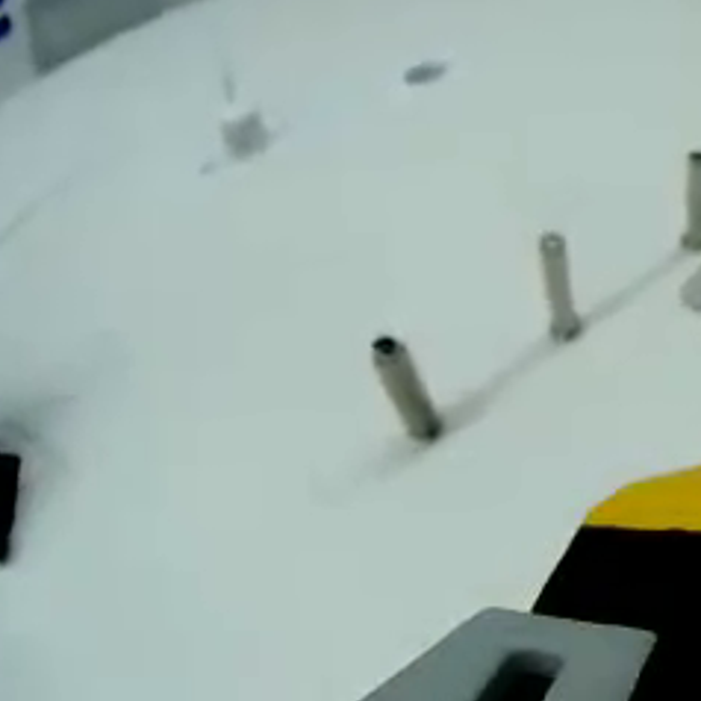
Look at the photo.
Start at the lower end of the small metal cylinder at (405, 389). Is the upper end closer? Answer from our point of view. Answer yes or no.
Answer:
Yes
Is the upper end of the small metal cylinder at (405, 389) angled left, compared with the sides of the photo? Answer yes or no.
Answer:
Yes
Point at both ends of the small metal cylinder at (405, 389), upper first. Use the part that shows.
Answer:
(381, 337) and (431, 440)
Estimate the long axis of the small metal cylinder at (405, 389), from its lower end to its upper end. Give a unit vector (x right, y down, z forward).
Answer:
(-0.33, -0.64, -0.70)
